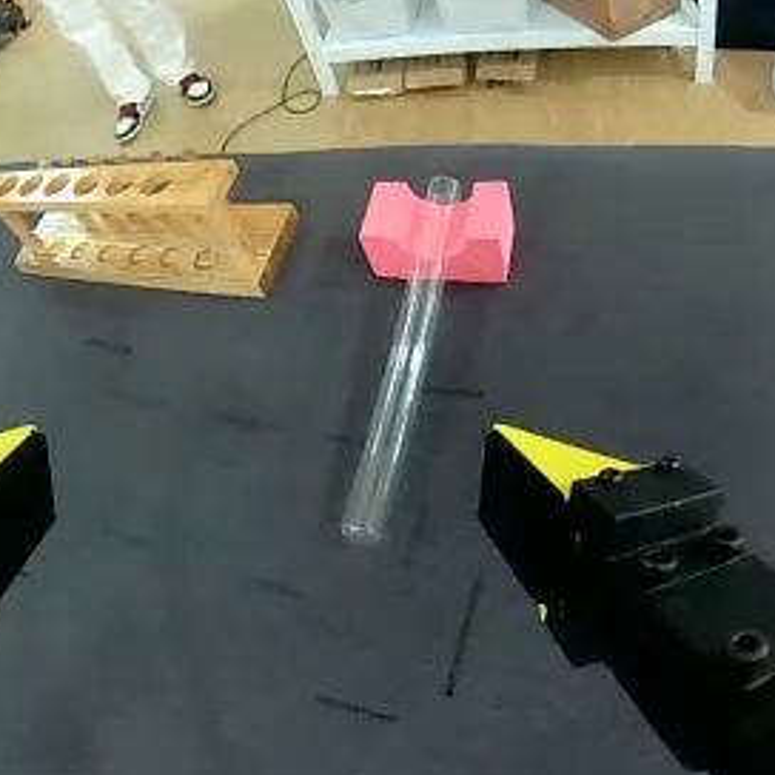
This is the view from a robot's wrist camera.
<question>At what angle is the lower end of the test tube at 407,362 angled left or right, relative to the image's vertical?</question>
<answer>14° left</answer>
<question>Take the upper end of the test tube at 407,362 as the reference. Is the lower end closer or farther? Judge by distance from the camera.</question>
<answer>closer</answer>
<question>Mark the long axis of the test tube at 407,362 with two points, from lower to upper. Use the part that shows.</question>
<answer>357,544 and 447,177</answer>
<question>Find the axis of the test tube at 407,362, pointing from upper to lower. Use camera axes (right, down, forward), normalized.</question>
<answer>[-0.23, 0.94, -0.25]</answer>
